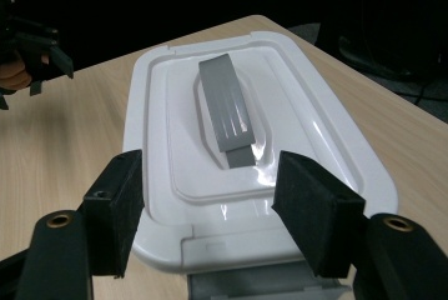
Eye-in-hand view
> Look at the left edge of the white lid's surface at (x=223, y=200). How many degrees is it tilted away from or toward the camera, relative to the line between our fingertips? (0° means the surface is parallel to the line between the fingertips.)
7 degrees away.
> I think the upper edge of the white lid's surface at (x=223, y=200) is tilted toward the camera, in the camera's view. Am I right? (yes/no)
No.
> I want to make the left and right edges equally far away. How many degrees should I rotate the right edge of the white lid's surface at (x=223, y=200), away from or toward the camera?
0 degrees.
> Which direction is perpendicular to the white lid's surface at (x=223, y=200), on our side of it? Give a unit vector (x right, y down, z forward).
x=-0.01, y=-0.68, z=-0.73
